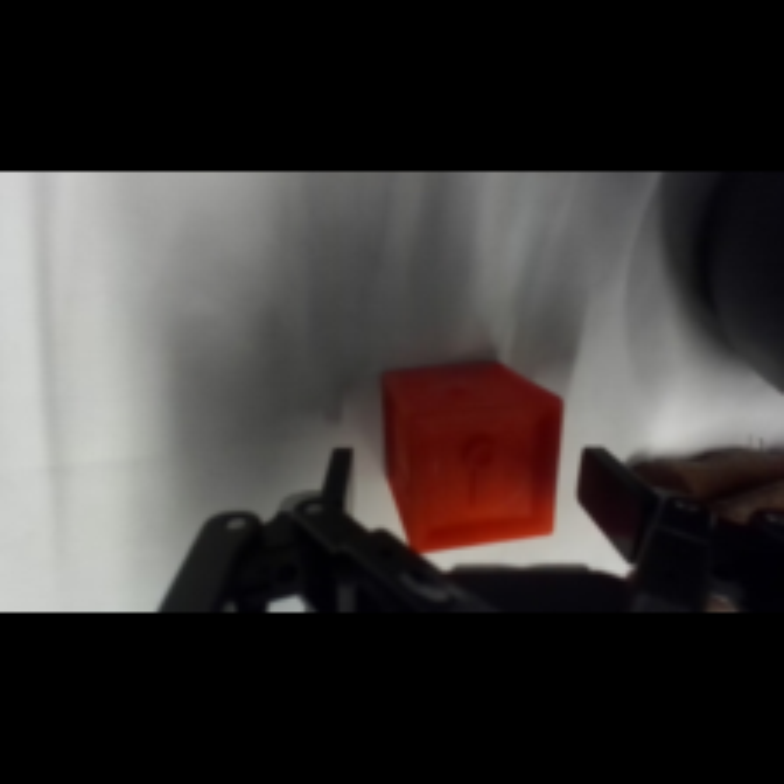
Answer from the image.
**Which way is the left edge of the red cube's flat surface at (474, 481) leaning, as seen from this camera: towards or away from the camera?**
Towards the camera.

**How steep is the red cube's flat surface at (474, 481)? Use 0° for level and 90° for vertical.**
0 degrees.

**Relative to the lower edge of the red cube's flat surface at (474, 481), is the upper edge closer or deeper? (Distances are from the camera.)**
Closer.

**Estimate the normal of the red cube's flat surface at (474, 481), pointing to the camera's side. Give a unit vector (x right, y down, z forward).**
x=0.15, y=0.28, z=-0.95

